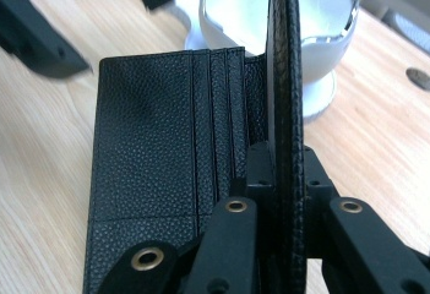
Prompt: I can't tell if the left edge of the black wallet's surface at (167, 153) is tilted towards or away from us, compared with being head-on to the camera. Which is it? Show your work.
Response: Normal (right, down, forward): x=-0.14, y=-0.20, z=-0.97
Result: Away from us.

